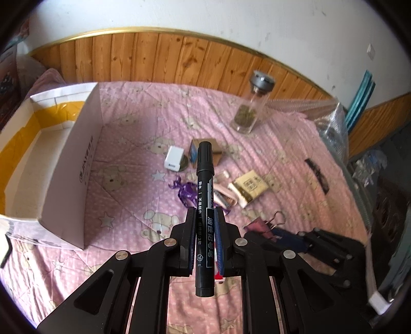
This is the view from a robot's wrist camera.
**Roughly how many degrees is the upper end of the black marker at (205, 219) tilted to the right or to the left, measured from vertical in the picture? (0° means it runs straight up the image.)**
0°

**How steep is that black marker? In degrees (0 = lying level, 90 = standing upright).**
8°

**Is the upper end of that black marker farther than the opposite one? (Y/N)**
Y

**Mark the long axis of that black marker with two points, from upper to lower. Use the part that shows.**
(205, 141) and (205, 296)

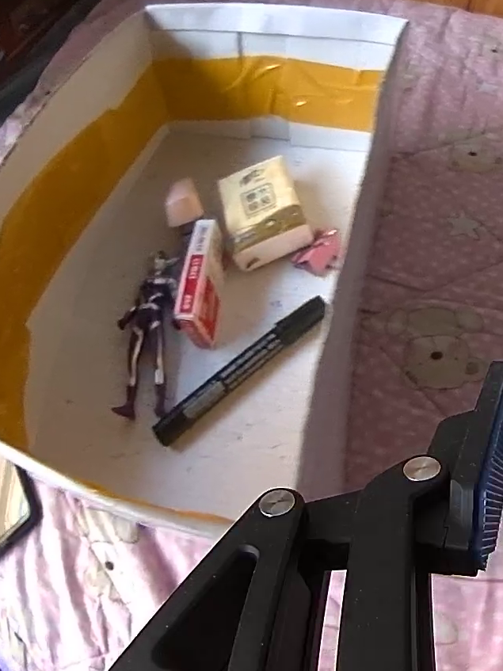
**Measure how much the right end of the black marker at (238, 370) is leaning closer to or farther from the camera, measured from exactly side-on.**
3° farther from the camera

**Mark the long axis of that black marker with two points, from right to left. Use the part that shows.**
(325, 302) and (157, 439)

